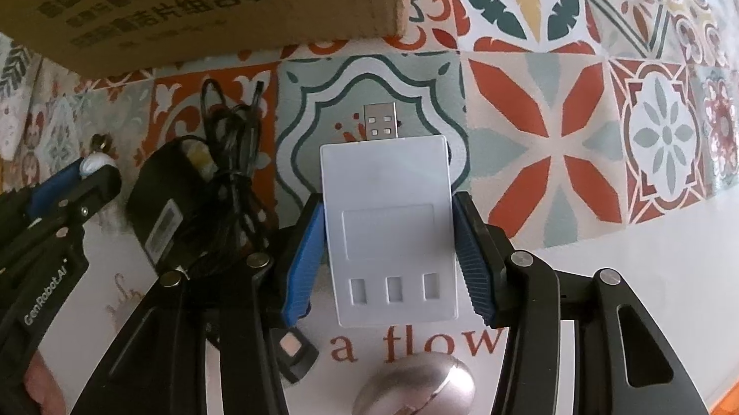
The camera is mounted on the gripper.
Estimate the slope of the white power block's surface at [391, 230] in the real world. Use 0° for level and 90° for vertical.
1 degree
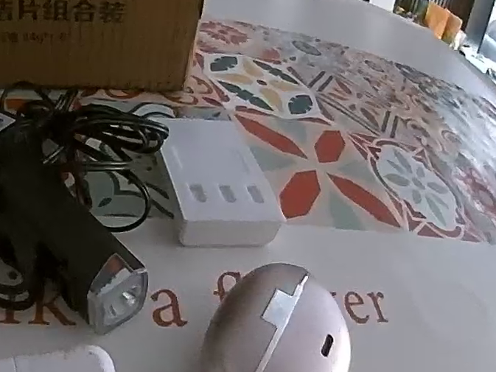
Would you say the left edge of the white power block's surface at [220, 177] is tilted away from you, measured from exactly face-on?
no
